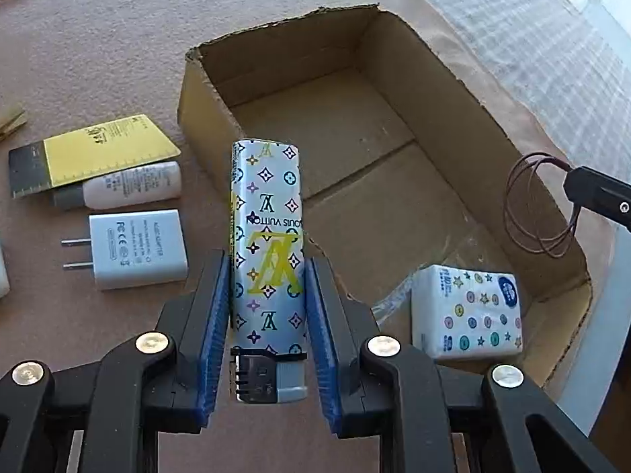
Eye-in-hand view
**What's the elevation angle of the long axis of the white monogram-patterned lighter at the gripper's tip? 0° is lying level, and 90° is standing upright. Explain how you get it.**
Ends: upper <262, 139>; lower <272, 403>
Axis, lower to upper (right, down, forward): (-0.08, -0.95, 0.30)
Up: (0.37, -0.37, -0.85)
Result: 3°.

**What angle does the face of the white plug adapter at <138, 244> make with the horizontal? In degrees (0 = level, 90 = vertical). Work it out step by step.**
Normal (right, down, forward): (0.39, -0.37, -0.84)
Up: (0.37, -0.37, -0.85)
Result: 2°.

